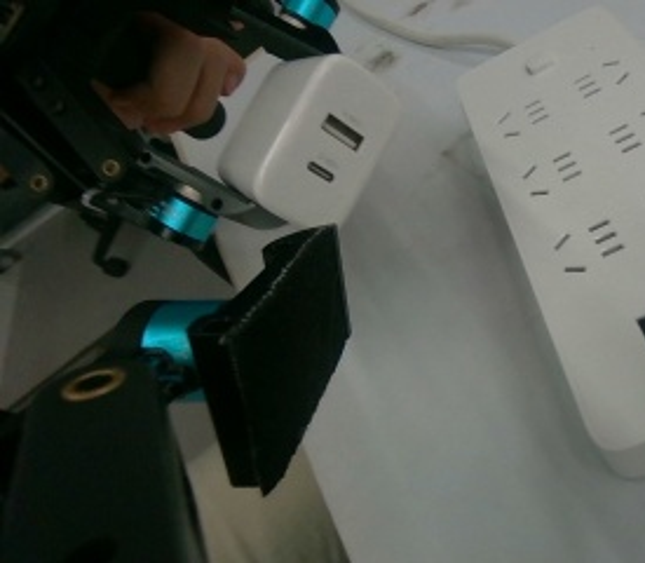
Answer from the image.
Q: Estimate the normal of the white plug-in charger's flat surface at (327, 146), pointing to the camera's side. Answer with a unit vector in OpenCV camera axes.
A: (0.27, 0.23, -0.94)
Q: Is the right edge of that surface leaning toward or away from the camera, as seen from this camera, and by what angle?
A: Away from the camera by 16 degrees
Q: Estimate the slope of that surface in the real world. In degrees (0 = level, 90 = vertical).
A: 74 degrees
